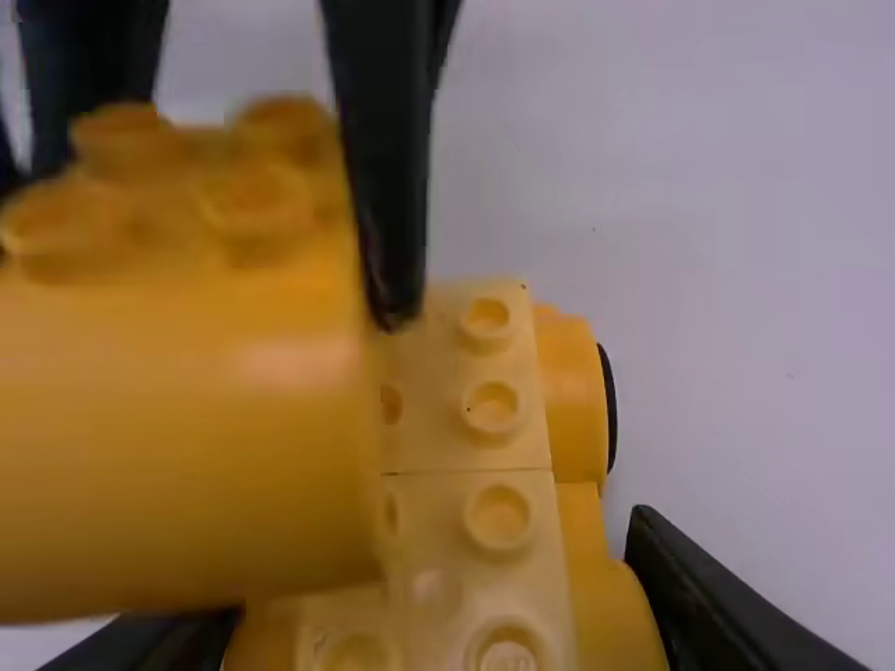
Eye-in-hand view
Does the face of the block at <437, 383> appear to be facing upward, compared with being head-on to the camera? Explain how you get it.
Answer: Normal (right, down, forward): (-0.09, -0.59, -0.80)
Result: Yes
